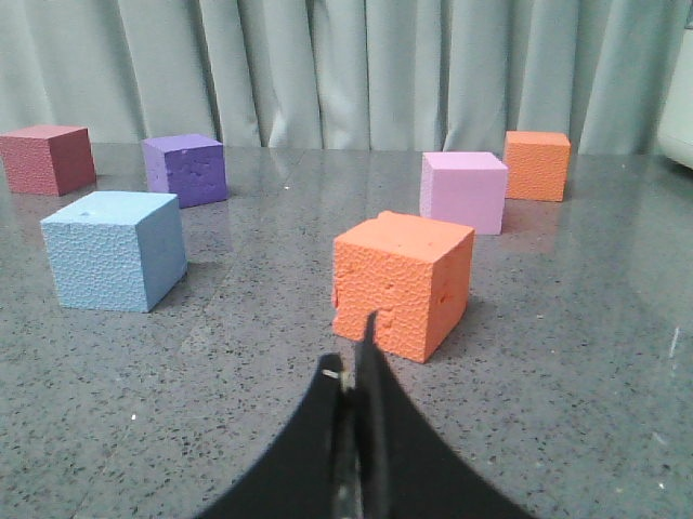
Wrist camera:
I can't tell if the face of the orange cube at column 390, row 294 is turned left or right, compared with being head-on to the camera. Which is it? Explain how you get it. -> Normal (right, down, forward): [-0.52, 0.34, -0.79]
Result: left
